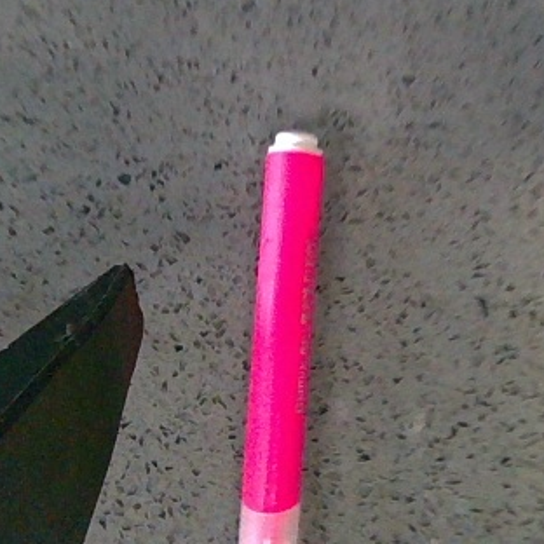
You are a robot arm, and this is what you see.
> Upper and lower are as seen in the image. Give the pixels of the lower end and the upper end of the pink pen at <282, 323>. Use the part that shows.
<269, 543> and <294, 132>
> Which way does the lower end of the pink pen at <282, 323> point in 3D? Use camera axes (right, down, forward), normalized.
x=-0.06, y=0.99, z=0.08
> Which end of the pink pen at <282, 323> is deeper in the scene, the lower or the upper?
Lower
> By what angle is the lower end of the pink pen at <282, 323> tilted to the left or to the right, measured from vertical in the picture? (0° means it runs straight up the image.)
4 degrees left
